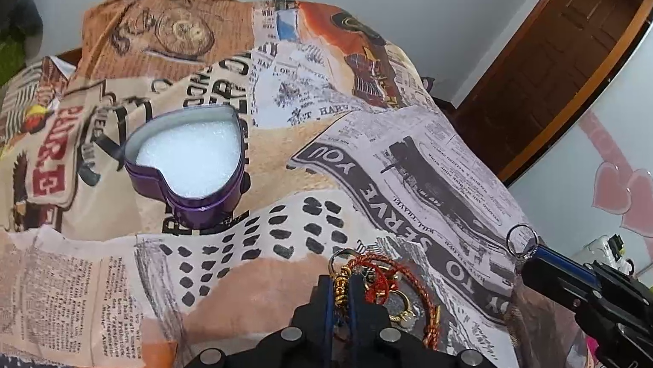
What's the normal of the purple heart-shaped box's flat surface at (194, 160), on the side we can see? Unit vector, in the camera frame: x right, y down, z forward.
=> (0.27, -0.64, -0.72)
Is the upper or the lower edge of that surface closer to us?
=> Lower
